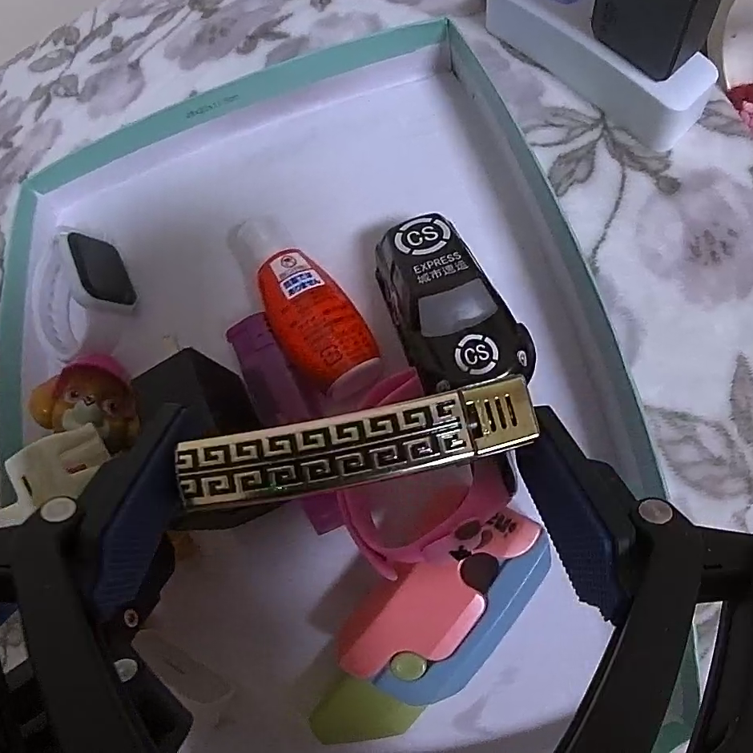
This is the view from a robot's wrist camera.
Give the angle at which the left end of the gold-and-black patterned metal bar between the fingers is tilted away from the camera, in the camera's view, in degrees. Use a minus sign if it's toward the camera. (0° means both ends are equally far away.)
-1
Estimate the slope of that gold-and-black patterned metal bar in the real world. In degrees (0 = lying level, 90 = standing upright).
11°
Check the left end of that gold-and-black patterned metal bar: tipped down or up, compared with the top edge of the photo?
Down
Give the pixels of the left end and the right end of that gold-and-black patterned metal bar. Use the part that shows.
(176, 481) and (533, 402)
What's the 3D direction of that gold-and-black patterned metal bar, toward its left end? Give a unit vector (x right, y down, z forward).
(-0.97, 0.22, -0.09)
